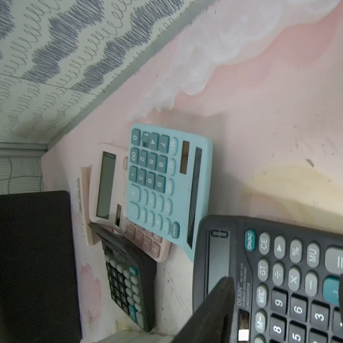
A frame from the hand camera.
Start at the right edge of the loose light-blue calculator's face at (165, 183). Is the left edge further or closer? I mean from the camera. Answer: further
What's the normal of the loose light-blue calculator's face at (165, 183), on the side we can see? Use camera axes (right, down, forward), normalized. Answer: [-0.81, 0.05, -0.59]
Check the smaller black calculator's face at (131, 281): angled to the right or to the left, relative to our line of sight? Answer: to the left
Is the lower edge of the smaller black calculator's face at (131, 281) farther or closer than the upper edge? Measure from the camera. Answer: farther
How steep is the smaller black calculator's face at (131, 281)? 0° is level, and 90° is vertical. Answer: 8 degrees
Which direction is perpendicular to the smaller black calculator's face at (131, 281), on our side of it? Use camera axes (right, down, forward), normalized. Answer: [-0.85, 0.17, -0.51]
